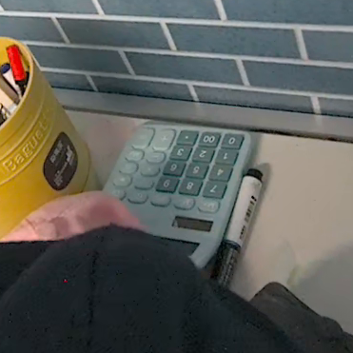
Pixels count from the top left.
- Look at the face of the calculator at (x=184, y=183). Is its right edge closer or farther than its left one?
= Closer
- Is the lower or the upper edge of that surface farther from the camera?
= The upper edge
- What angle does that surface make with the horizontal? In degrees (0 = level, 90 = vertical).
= 8 deg
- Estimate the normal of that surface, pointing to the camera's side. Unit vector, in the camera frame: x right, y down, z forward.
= x=-0.27, y=-0.64, z=-0.72
